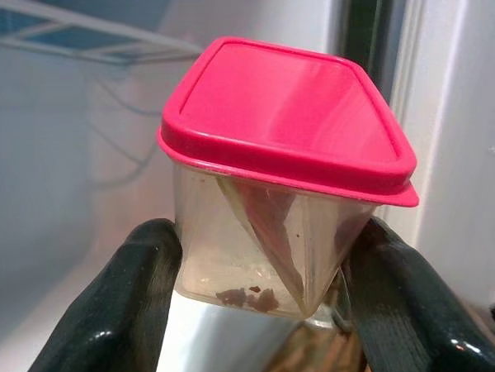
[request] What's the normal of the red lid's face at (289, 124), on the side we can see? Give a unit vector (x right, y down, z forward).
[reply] [0.15, -0.82, -0.56]
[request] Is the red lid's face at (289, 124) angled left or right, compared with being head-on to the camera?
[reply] Right.
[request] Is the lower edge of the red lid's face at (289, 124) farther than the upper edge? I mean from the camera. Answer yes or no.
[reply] No.
